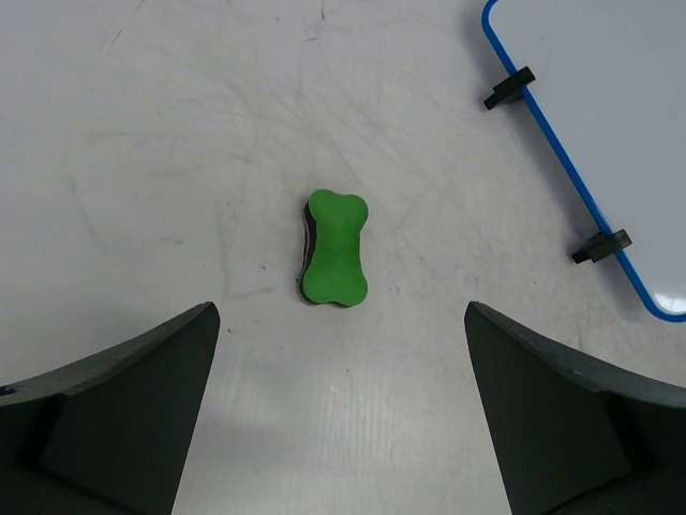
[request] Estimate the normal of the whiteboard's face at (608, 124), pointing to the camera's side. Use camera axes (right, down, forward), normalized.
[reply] (-0.27, 0.00, -0.96)
